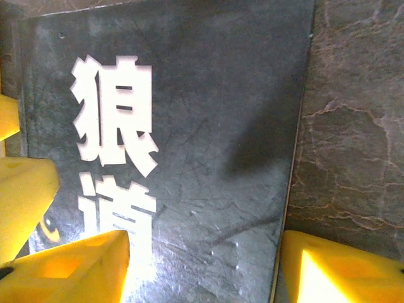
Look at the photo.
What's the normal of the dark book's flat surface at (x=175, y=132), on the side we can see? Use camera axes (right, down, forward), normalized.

(-0.38, 0.16, -0.91)

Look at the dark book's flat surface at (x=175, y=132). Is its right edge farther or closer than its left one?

closer

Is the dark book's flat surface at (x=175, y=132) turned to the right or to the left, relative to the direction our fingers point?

left

